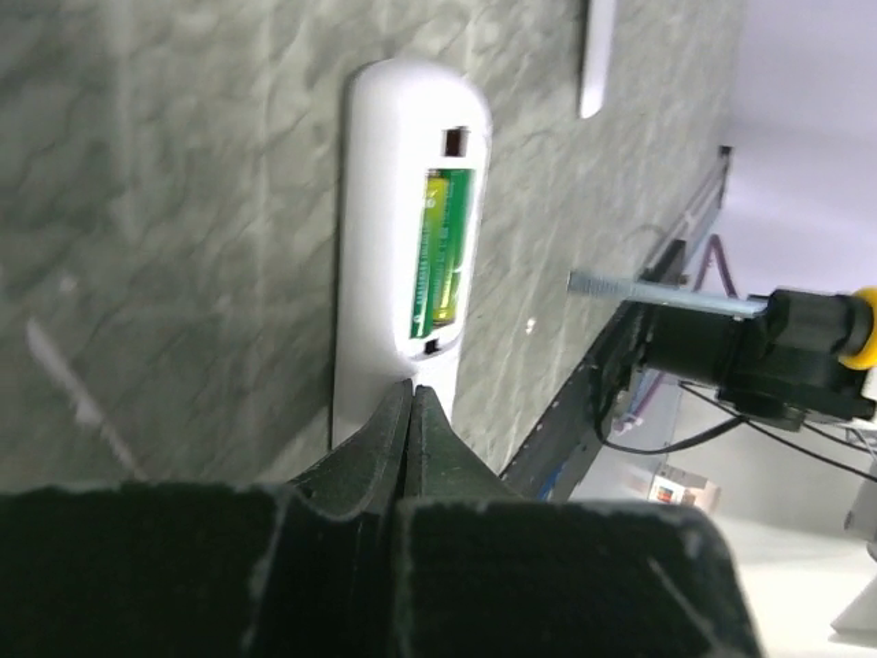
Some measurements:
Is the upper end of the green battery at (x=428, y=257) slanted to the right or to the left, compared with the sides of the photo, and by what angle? 7 degrees to the right
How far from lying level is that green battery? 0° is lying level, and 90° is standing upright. 1 degree
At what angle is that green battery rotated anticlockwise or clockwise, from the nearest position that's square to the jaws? 8 degrees clockwise
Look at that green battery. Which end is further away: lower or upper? the lower end
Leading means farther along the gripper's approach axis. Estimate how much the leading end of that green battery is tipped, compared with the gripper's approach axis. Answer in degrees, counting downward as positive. -58
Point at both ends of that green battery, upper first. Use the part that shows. (x=438, y=174) and (x=419, y=338)
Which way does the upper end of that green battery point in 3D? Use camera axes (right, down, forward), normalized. x=0.12, y=-0.94, z=-0.31
